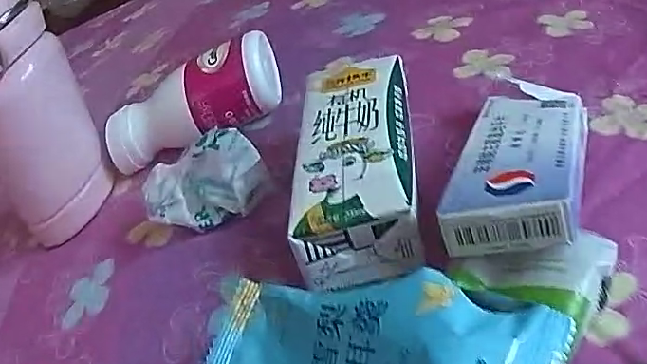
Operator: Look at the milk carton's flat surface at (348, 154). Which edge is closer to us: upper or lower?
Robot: the lower edge
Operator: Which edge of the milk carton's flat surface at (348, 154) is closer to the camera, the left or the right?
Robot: the right edge
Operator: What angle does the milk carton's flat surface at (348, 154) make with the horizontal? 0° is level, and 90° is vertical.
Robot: 1 degree
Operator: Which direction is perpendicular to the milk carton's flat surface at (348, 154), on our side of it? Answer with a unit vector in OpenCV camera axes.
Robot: [-0.27, -0.75, -0.60]
